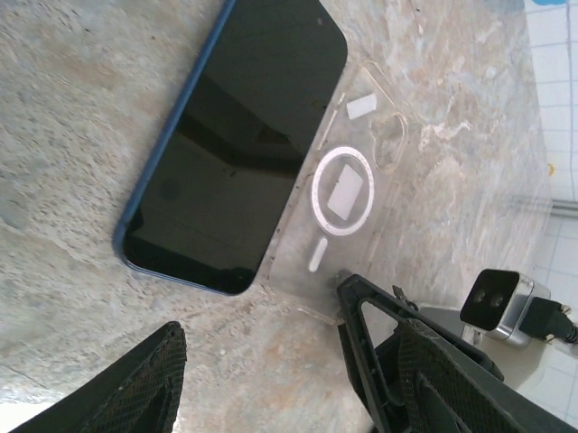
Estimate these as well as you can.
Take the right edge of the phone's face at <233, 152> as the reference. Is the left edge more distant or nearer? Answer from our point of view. Nearer
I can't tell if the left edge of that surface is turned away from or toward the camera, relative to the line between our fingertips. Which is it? Toward
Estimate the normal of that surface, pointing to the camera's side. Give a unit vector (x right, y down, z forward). x=0.70, y=0.19, z=-0.69
